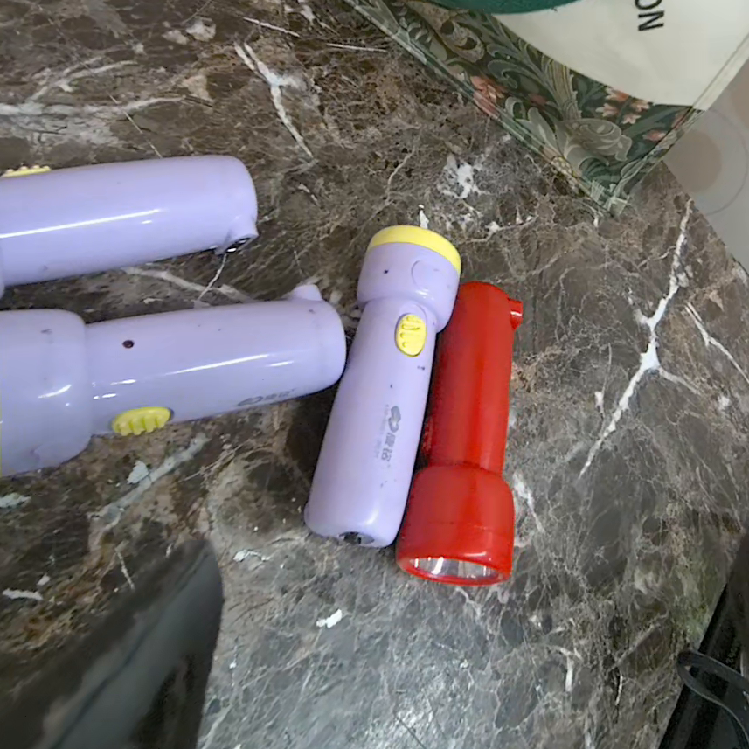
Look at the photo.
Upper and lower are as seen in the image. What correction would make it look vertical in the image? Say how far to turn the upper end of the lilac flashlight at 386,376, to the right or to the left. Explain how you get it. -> Ends: upper 417,227; lower 352,543
Result: turn it to the left by 12 degrees
